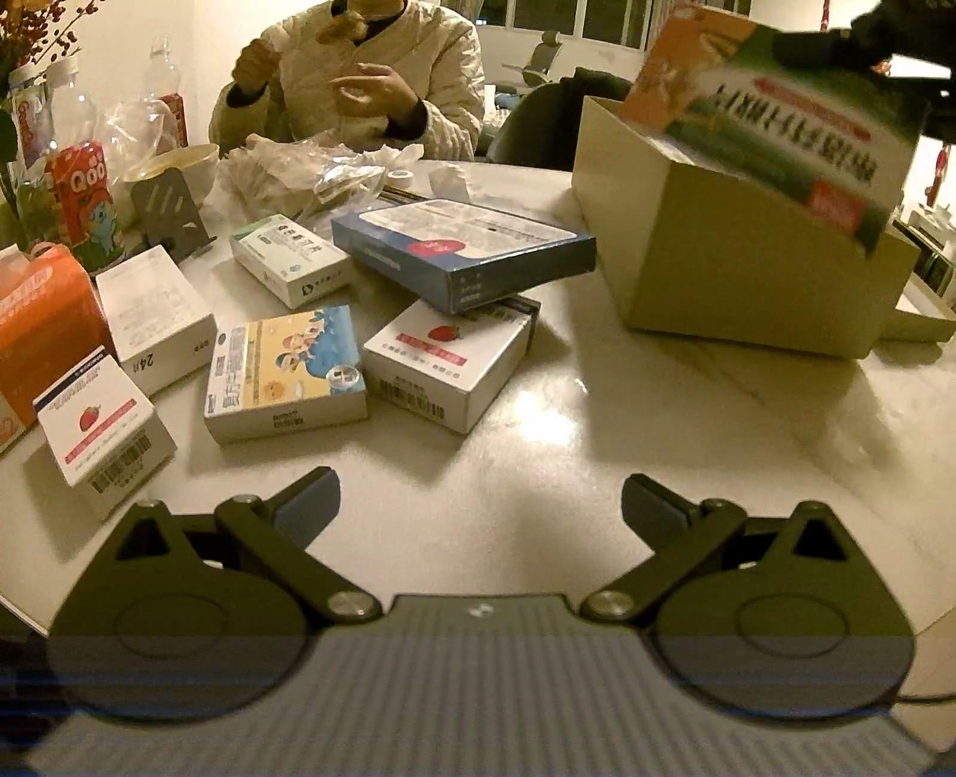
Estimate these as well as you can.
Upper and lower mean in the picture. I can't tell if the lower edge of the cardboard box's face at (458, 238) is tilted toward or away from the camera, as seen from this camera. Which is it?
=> toward
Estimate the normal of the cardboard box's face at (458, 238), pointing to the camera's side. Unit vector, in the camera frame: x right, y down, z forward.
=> [-0.01, -0.82, -0.57]
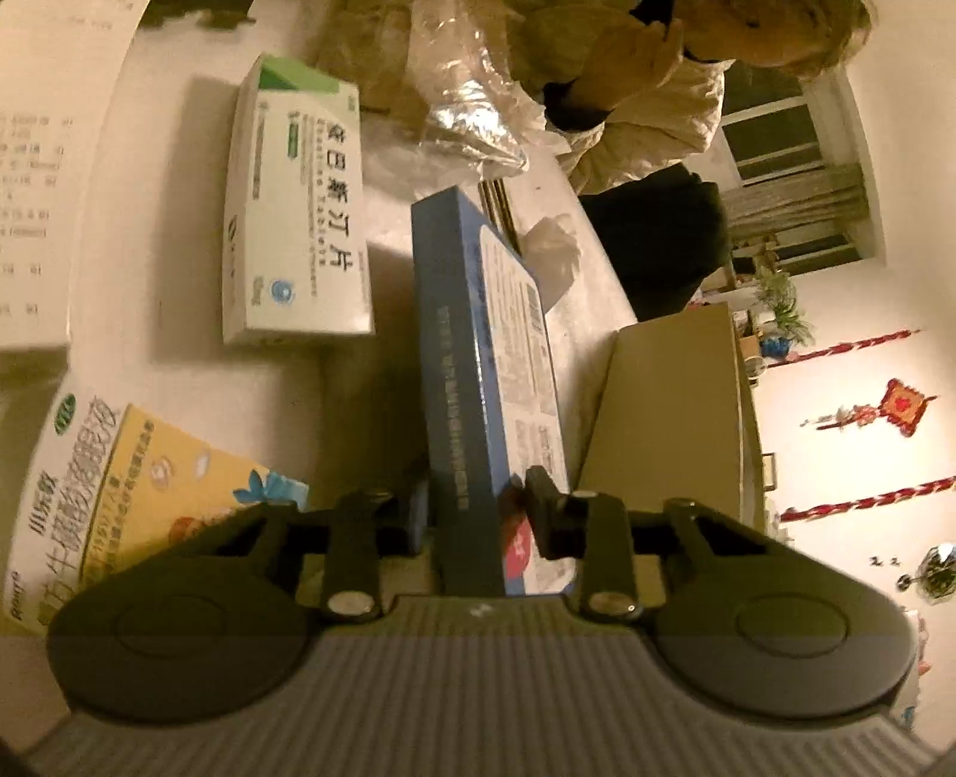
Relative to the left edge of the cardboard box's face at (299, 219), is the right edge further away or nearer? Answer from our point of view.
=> further away
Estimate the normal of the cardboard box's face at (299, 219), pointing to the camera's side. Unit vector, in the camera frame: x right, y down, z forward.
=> [0.77, -0.16, -0.62]
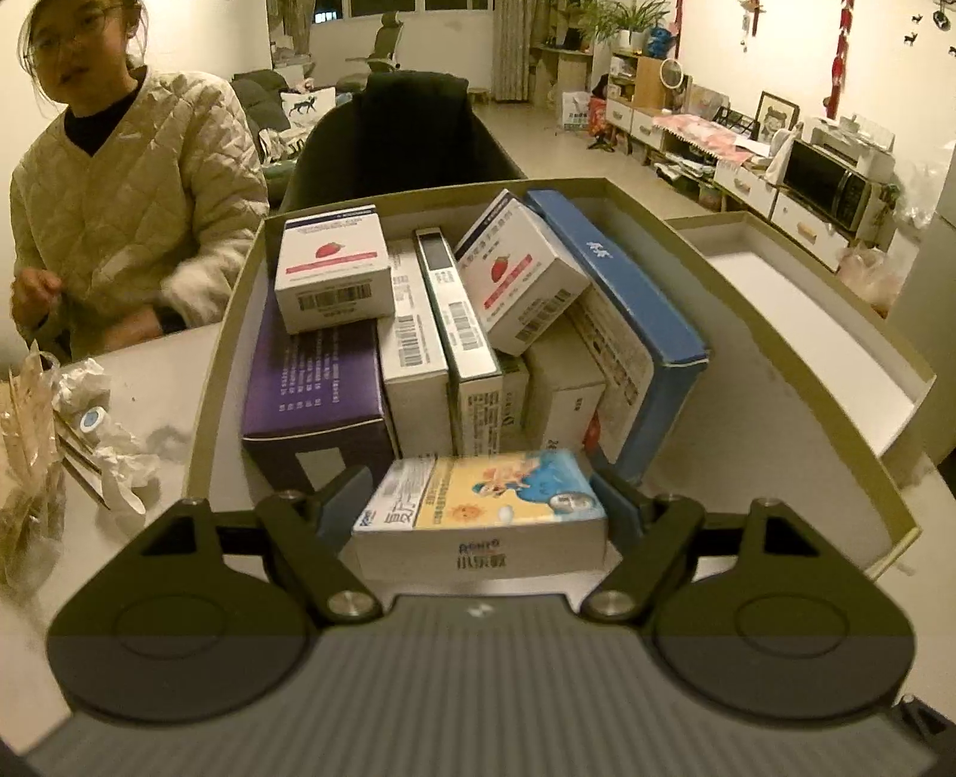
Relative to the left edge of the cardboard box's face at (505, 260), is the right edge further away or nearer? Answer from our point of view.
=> nearer
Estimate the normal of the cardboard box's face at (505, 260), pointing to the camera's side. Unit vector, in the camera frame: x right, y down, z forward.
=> [-0.73, -0.27, -0.63]
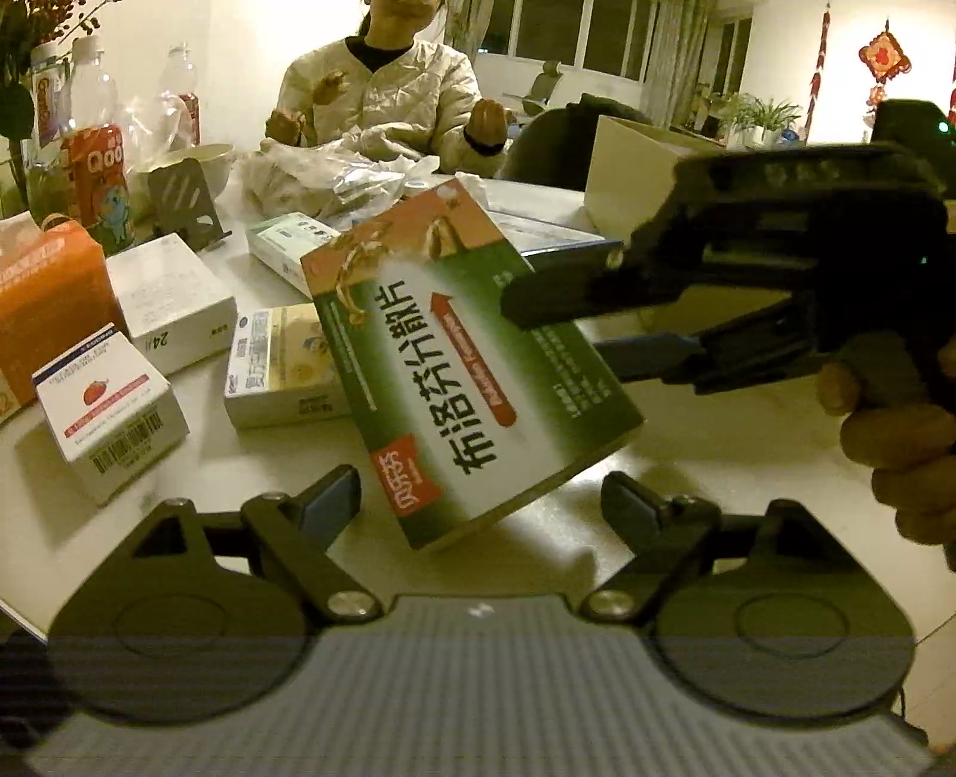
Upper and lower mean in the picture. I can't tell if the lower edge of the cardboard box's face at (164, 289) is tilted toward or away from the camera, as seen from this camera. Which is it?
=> toward
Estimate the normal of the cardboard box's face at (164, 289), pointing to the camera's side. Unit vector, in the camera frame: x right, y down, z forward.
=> [0.13, -0.76, -0.64]
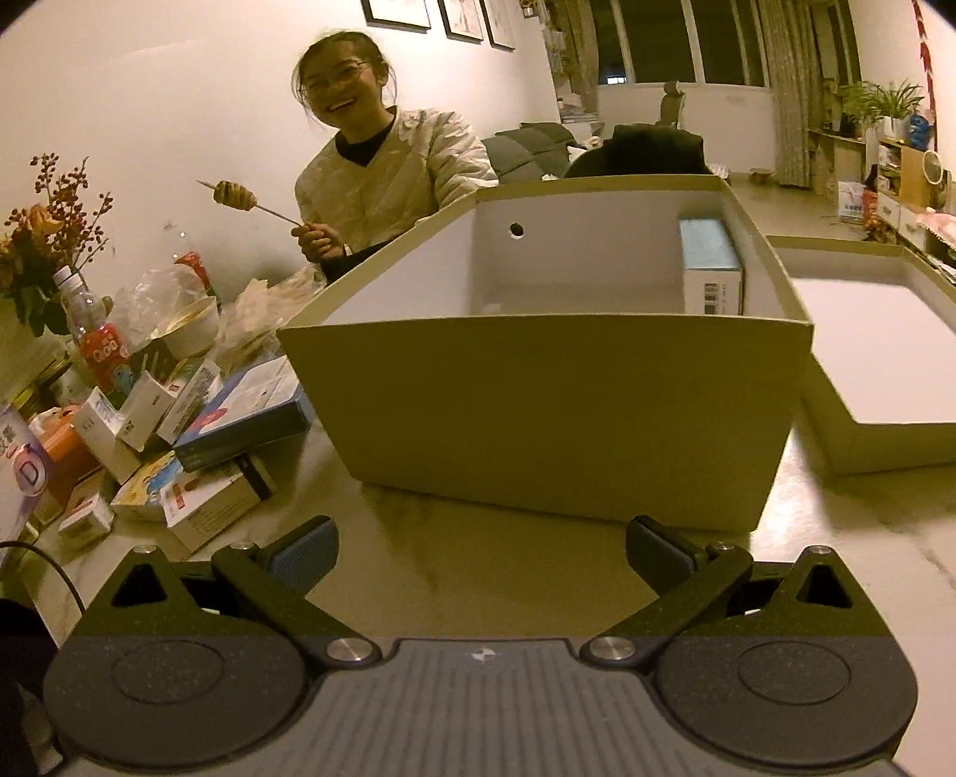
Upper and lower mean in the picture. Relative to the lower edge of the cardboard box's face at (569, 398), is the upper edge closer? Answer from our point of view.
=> yes
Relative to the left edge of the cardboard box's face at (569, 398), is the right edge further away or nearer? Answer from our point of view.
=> nearer
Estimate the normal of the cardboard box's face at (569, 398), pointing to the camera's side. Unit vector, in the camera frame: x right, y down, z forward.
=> [-0.35, 0.59, -0.73]
